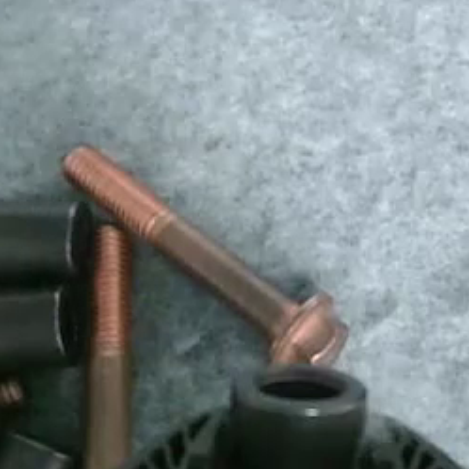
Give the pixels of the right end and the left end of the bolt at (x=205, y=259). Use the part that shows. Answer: (x=335, y=358) and (x=67, y=155)
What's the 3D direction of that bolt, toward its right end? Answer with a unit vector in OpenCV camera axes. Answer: x=0.74, y=0.55, z=-0.38
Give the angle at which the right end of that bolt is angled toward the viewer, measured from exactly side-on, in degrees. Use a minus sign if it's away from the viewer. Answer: 24
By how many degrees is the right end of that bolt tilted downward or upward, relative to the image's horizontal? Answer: 37° downward
